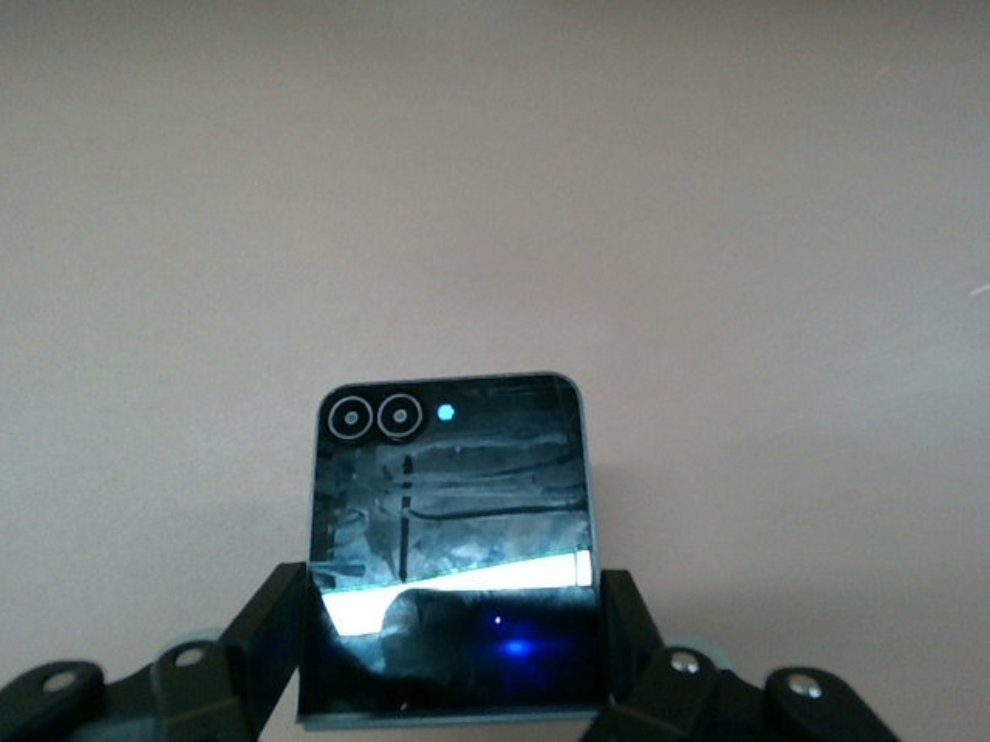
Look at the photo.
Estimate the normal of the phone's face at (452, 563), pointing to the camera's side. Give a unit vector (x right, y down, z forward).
[-0.07, -0.36, -0.93]
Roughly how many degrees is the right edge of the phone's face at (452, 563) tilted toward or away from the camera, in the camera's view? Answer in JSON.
{"direction": "toward", "degrees": 8}
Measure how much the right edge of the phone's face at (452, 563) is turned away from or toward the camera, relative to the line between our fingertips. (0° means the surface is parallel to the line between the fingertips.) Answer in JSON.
{"direction": "toward", "degrees": 4}
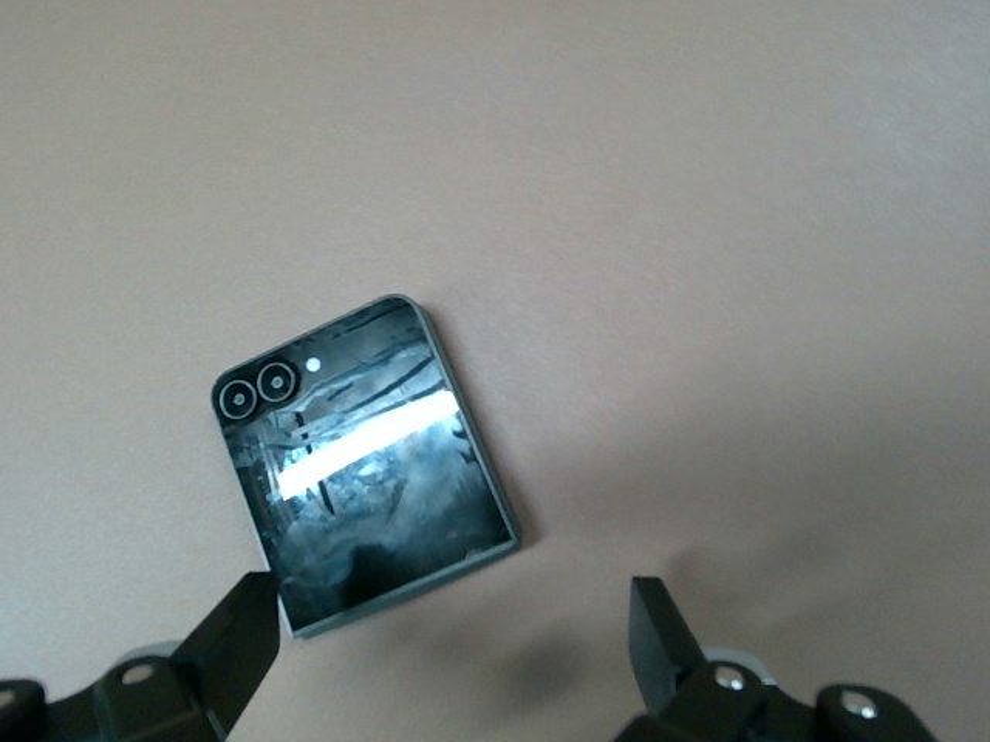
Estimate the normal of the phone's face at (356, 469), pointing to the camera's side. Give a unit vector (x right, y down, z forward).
[-0.14, -0.10, -0.99]
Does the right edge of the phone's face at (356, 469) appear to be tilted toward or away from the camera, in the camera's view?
Toward
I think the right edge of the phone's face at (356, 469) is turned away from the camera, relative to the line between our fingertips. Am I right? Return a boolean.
False
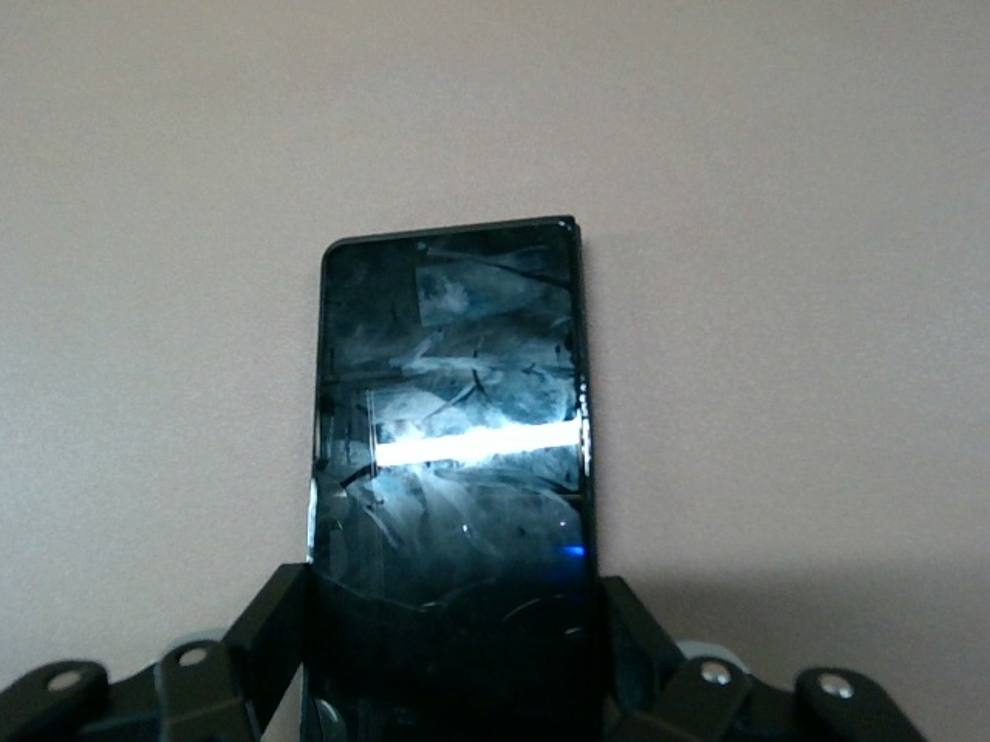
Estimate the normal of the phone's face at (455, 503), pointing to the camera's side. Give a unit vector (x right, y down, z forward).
[-0.13, -0.23, -0.96]
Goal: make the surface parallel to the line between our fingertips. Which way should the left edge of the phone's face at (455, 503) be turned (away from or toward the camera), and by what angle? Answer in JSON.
{"turn": "toward", "degrees": 8}
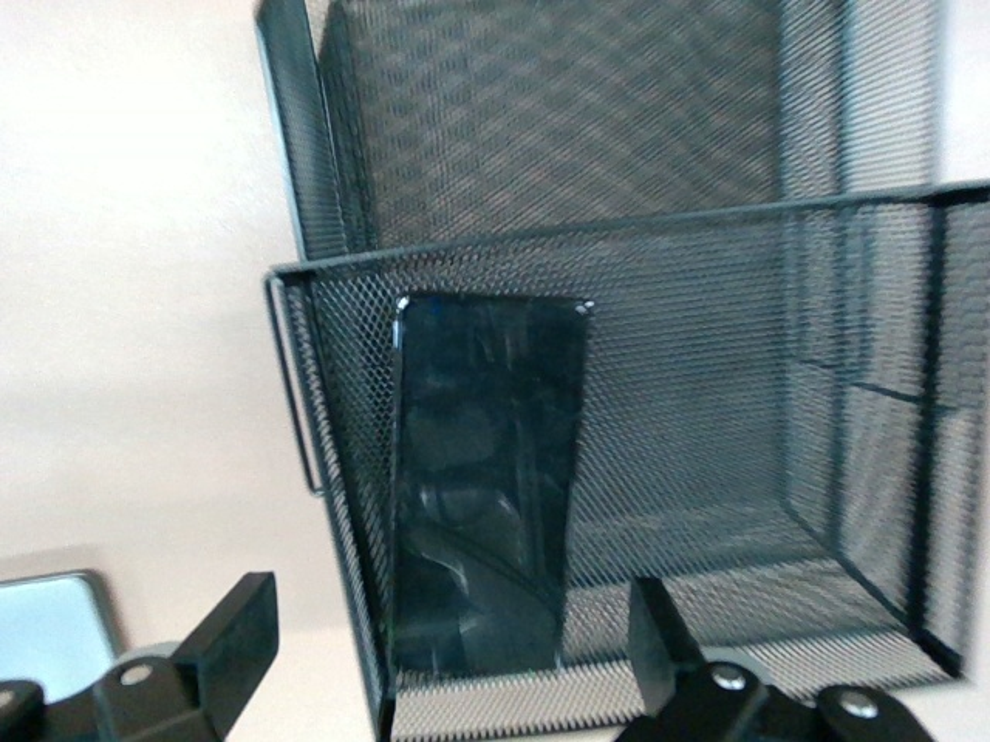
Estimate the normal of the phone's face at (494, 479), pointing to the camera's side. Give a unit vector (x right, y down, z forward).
[-0.02, 0.26, -0.96]
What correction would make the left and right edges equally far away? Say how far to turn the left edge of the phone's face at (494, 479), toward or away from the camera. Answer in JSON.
{"turn": "toward", "degrees": 1}
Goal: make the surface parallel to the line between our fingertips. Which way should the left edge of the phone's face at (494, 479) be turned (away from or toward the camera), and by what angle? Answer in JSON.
{"turn": "toward", "degrees": 1}
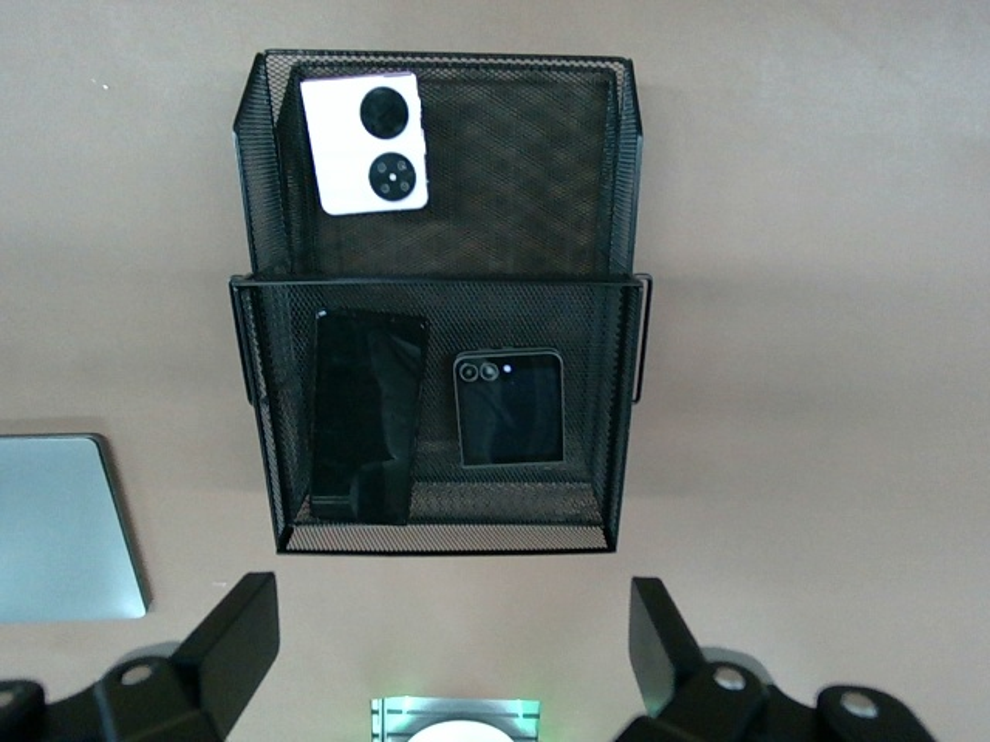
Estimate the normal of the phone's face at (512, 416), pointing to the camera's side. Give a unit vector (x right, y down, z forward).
[0.03, 0.37, -0.93]
